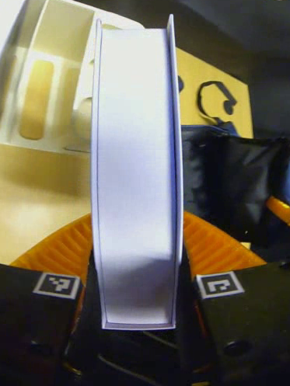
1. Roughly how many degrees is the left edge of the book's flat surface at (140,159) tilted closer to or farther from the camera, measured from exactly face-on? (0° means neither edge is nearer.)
2 degrees closer
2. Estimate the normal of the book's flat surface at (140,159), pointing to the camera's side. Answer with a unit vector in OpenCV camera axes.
(0.05, 0.13, -0.99)
